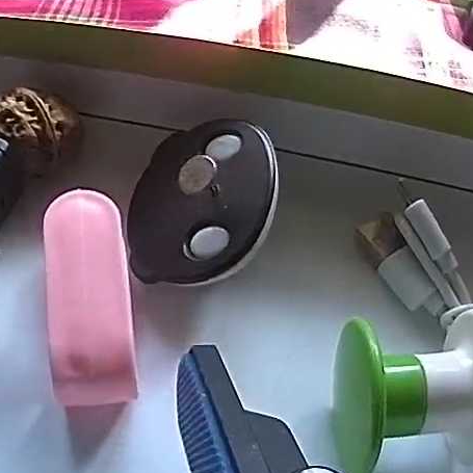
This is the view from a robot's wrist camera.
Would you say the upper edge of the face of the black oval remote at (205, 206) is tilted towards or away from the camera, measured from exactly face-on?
Away from the camera.
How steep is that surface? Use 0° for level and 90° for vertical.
25°.
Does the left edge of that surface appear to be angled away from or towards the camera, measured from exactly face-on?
Away from the camera.
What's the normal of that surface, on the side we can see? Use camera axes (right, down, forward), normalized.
(-0.34, -0.47, -0.82)
